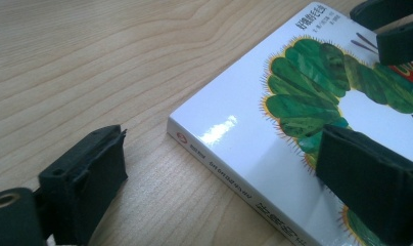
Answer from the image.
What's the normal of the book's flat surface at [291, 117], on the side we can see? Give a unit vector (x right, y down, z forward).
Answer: x=0.22, y=-0.51, z=-0.83
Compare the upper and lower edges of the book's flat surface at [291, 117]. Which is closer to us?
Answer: The lower edge
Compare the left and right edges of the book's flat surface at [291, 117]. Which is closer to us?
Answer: The left edge
